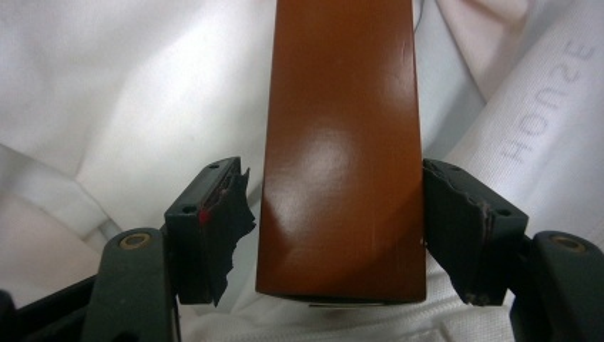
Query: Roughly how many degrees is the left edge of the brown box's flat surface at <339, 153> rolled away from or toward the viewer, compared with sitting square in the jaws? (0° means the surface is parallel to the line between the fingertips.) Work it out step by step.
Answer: Normal (right, down, forward): (-0.05, -0.25, -0.97)
Line between the fingertips: (1.00, 0.01, 0.00)
Result: Away by 3°.
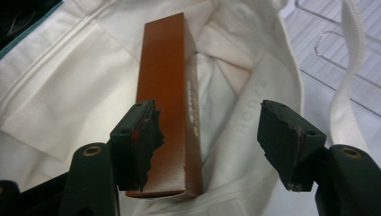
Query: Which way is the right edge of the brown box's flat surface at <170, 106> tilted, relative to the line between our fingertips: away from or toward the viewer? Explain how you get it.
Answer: Normal (right, down, forward): (-0.24, -0.44, -0.87)
Line between the fingertips: (1.00, 0.01, 0.00)
Result: Toward.
